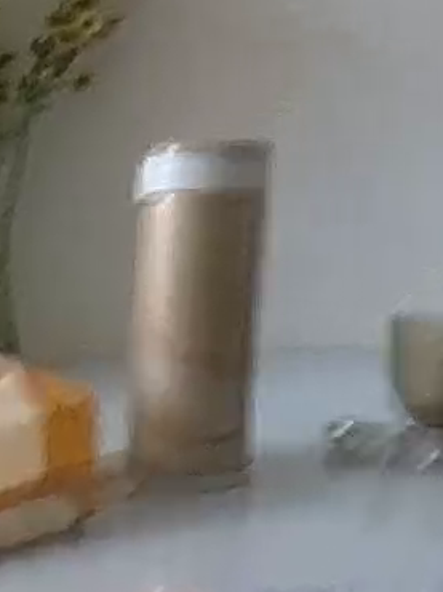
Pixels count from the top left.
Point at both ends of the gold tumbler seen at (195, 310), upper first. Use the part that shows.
(209, 141) and (188, 482)
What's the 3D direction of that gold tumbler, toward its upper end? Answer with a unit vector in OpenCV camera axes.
(0.03, -1.00, -0.06)
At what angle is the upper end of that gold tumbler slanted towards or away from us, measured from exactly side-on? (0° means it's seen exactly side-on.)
towards by 4 deg
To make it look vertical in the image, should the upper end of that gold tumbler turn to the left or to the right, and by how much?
turn it left by 4 deg
